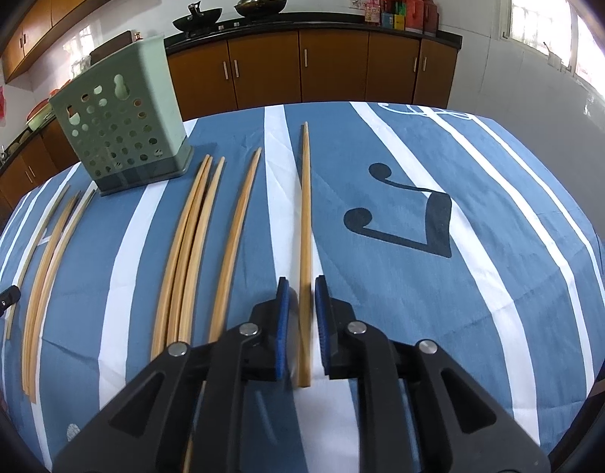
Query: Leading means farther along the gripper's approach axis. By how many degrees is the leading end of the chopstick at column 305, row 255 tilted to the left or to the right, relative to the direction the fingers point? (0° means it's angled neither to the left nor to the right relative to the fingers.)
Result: 1° to the right.
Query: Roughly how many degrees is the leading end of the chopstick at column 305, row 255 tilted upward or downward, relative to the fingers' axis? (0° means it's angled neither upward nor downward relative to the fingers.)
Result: 35° upward.
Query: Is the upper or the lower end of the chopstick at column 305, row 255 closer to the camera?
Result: The lower end.
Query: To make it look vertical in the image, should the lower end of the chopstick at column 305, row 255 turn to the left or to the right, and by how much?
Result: 0°.
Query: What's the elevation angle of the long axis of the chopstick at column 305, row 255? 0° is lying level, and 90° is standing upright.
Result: 0°.
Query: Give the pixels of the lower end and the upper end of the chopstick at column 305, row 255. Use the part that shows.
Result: column 304, row 387 and column 306, row 122
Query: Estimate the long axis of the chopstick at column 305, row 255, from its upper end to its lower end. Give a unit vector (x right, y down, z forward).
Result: (-0.01, 0.79, -0.62)
